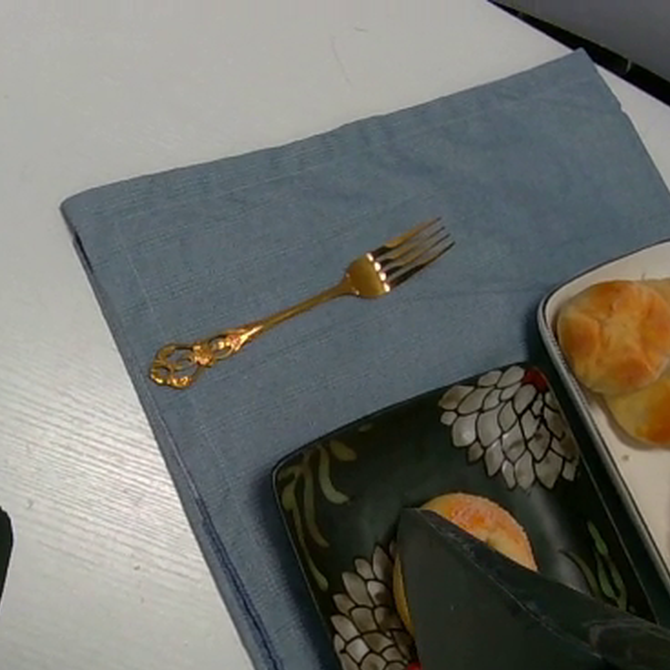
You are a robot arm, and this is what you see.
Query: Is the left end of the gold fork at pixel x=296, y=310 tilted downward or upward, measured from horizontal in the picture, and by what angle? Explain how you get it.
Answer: Ends: left x=152, y=378; right x=451, y=238
Result: down by 25°
